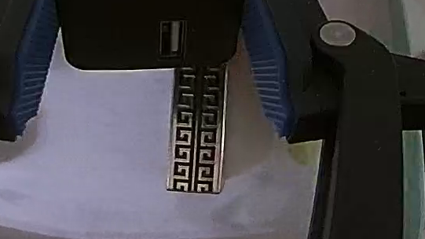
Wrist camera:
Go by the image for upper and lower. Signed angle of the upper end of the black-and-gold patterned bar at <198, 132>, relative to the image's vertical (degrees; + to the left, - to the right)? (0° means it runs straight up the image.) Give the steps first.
Ends: upper <199, 68>; lower <195, 194>
Result: -2
